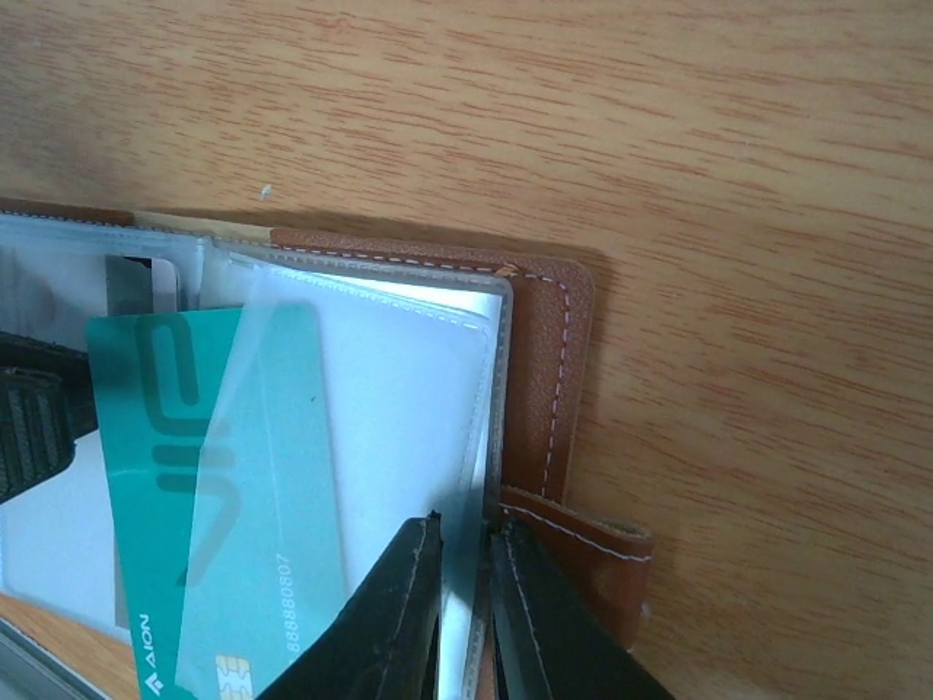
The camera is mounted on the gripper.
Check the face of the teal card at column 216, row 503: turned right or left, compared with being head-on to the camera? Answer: Left
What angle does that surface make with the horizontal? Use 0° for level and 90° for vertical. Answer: 3 deg
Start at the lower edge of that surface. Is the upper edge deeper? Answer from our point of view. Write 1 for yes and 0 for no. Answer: 0
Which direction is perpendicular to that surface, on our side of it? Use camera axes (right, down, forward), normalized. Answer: (-0.31, 0.13, -0.94)
